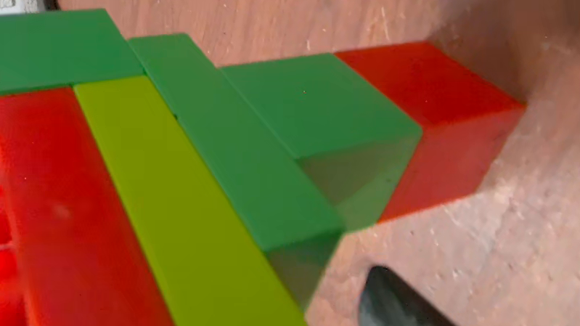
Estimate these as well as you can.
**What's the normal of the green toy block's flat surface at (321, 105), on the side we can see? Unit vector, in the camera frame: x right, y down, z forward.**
[0.28, -0.73, -0.63]

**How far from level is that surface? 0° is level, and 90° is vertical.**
89°.

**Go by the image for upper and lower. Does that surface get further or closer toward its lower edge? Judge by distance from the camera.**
Closer.

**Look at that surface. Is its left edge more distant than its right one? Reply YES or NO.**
NO

